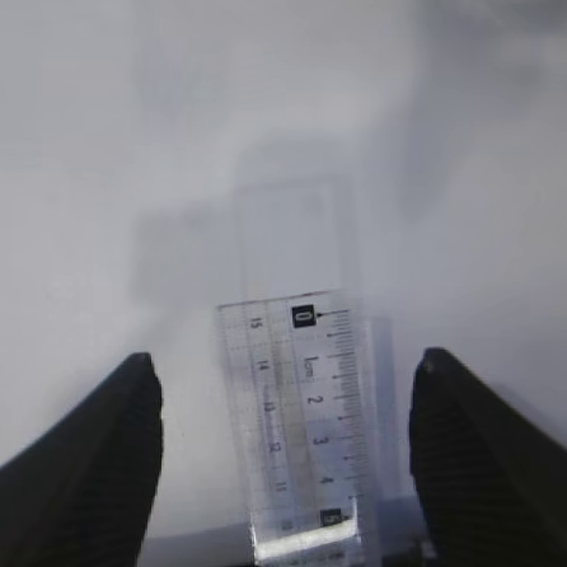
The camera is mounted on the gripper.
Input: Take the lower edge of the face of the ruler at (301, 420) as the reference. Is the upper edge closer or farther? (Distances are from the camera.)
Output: Closer.
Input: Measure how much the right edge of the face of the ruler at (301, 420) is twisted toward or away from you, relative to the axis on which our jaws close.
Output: Toward me by 1°.
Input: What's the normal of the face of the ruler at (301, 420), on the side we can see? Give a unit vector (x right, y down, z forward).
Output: (0.00, 0.25, -0.97)
